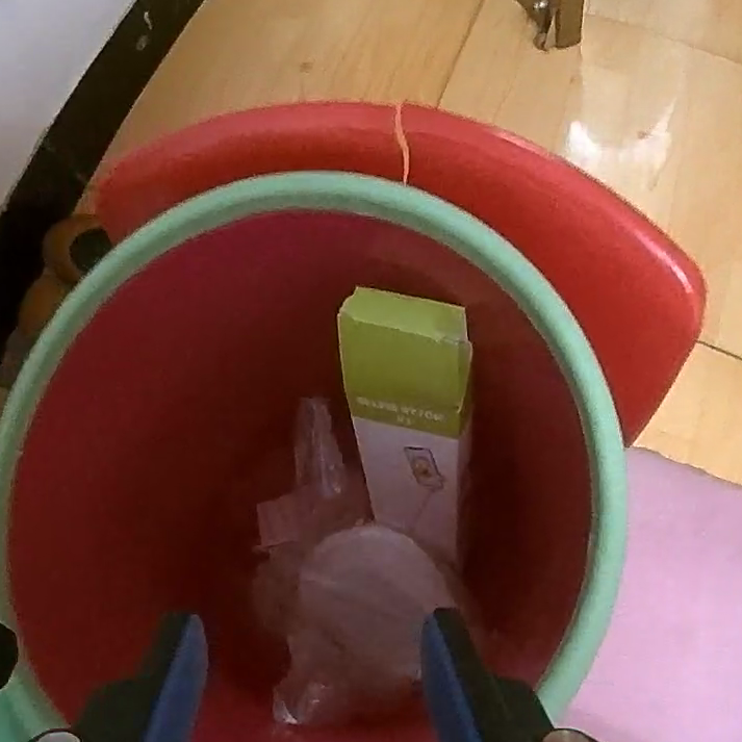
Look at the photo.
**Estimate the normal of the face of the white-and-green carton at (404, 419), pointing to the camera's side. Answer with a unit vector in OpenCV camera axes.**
[-0.34, 0.71, -0.62]

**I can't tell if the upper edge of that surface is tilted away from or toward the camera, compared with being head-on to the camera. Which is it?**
toward the camera

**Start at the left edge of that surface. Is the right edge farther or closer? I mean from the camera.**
closer

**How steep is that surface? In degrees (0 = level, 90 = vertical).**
66 deg

